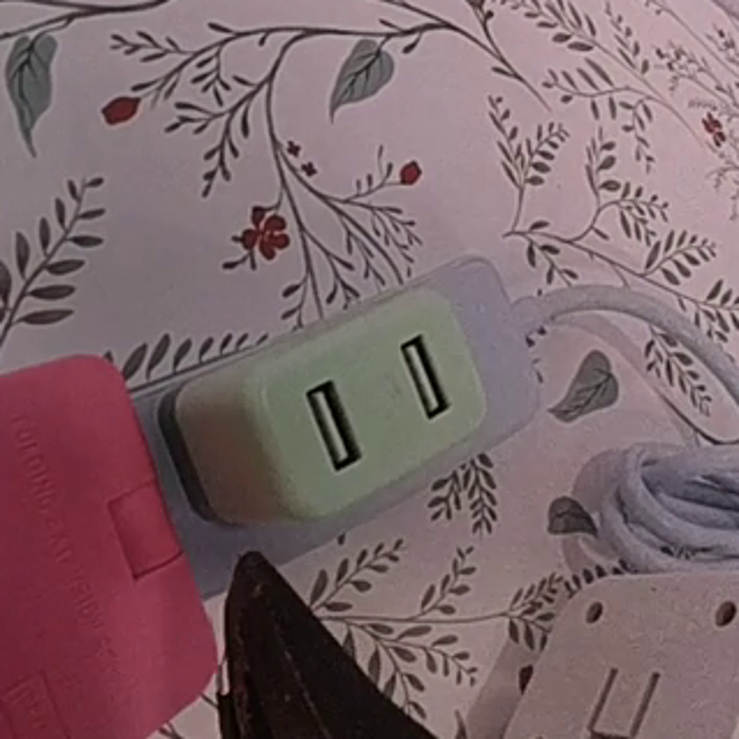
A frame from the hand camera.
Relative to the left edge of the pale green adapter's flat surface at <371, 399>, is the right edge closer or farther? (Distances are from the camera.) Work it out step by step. Normal (right, down, forward): [0.50, -0.15, -0.85]
Result: Farther
